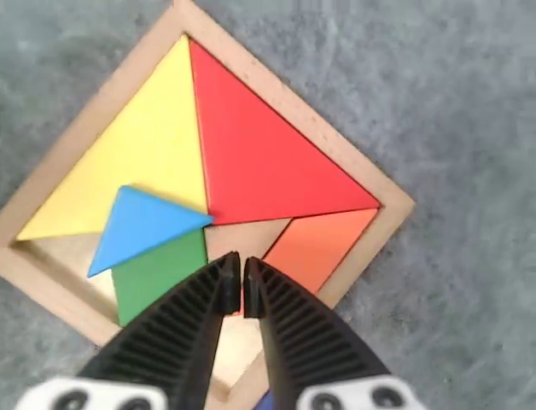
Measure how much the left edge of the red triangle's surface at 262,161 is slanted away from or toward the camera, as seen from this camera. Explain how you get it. Normal (right, down, forward): (0.14, 0.08, -0.99)
Result: 7° toward the camera
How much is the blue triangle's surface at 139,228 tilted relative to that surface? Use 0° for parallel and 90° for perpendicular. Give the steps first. Normal (right, down, forward): (0.05, 0.08, -1.00)
Other normal: (0.14, 0.08, -0.99)
Result: 6°
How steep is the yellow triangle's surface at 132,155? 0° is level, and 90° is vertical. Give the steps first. Normal (right, down, forward): (0.13, 0.08, -0.99)
Up: (0.14, 0.09, -0.99)
Result: 1°
